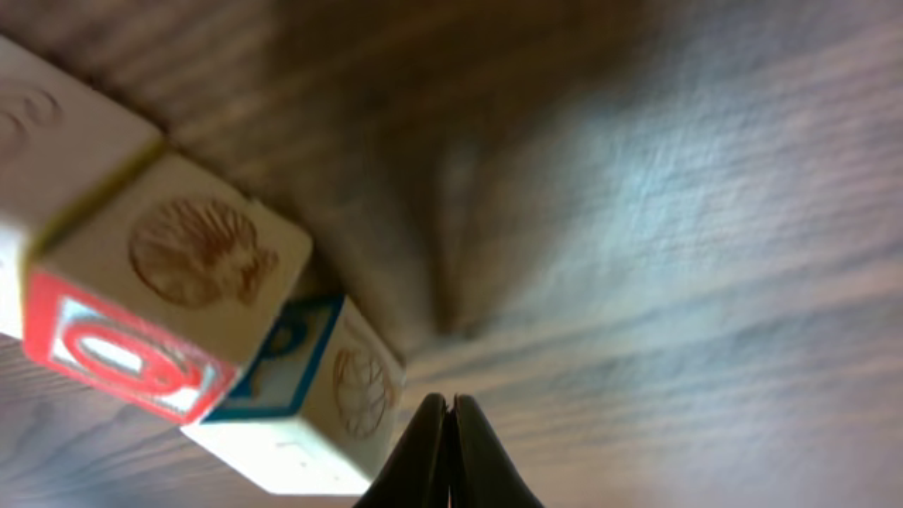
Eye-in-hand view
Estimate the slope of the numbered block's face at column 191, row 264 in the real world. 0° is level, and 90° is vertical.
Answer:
84°
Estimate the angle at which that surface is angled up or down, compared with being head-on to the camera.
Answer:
up by 26°
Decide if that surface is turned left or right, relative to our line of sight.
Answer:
right
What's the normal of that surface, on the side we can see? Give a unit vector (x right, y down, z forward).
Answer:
[0.61, -0.45, -0.65]
